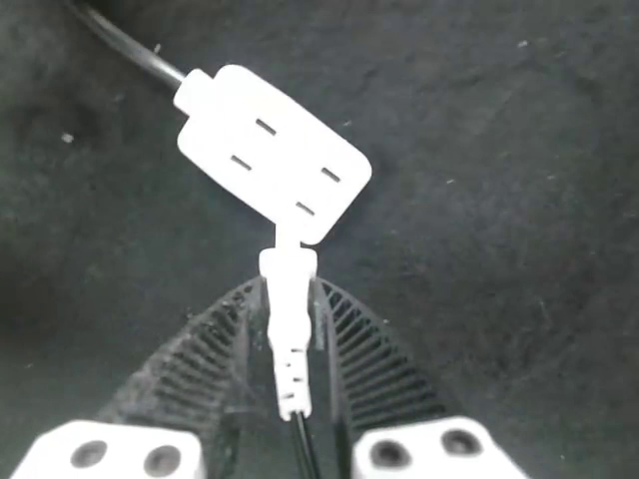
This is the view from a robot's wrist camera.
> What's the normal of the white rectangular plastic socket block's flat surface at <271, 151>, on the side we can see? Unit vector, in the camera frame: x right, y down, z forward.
[-0.01, 0.26, -0.96]
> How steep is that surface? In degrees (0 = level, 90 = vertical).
3°
